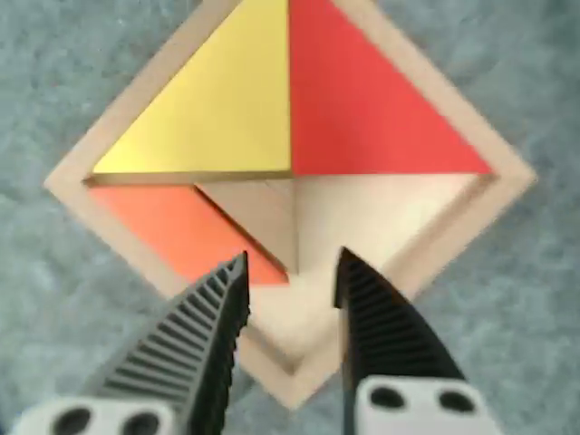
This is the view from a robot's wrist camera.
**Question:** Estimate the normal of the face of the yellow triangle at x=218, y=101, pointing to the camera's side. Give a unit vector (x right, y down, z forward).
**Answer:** (-0.03, 0.10, -0.99)

